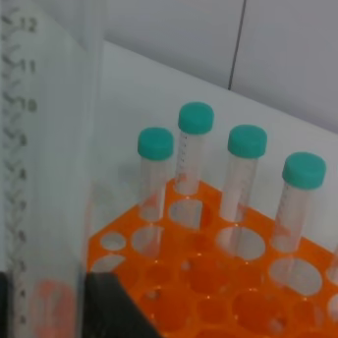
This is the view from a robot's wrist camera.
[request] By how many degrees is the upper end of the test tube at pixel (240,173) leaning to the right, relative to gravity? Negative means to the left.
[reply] 0
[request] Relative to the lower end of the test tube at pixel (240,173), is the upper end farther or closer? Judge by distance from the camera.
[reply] closer
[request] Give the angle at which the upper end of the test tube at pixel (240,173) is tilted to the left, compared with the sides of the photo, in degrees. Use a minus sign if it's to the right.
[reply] -13
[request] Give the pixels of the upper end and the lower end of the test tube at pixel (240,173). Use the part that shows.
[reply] (252,125) and (229,221)
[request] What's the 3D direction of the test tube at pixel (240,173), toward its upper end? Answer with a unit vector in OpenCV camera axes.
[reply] (0.10, -0.75, -0.65)
